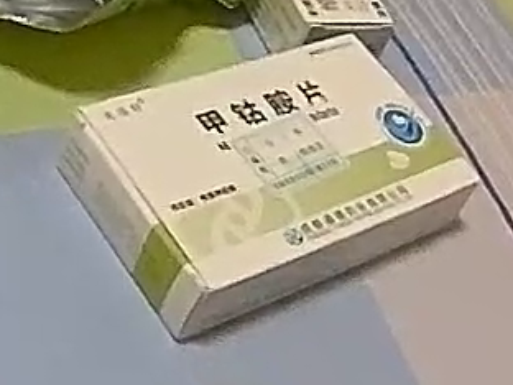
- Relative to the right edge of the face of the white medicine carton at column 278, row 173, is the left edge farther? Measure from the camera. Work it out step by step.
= Normal (right, down, forward): x=0.37, y=-0.62, z=-0.69
Result: no
